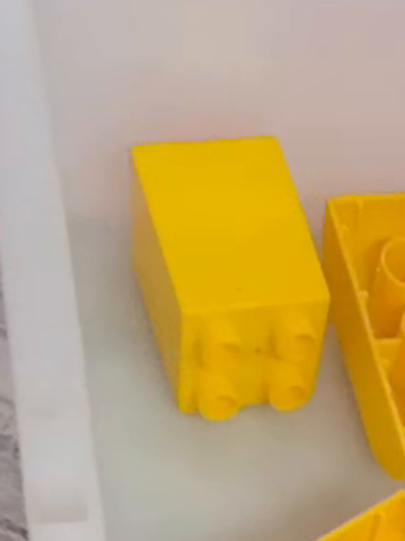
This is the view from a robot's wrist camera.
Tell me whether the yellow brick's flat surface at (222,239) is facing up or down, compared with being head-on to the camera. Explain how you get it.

Normal (right, down, forward): [0.06, -0.64, -0.77]
Result: up

